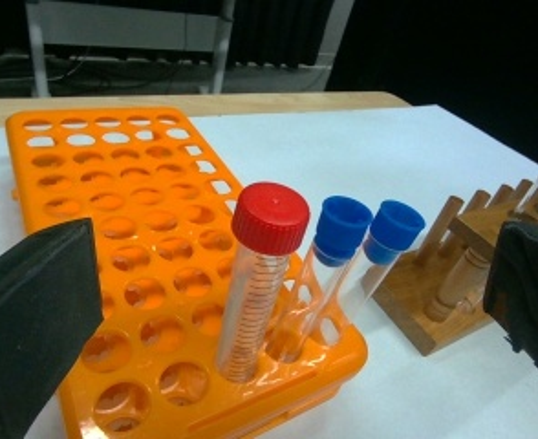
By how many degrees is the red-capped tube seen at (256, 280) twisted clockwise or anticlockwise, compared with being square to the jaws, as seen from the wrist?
10° clockwise
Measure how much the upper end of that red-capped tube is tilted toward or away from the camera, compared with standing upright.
0°
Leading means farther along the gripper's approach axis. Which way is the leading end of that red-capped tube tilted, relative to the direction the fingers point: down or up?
down
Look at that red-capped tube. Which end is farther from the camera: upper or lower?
lower
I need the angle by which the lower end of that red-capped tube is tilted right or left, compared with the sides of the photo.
14° left
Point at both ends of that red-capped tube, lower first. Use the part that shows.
(231, 381) and (280, 184)
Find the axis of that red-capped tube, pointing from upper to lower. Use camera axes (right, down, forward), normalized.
x=-0.19, y=0.77, z=0.61
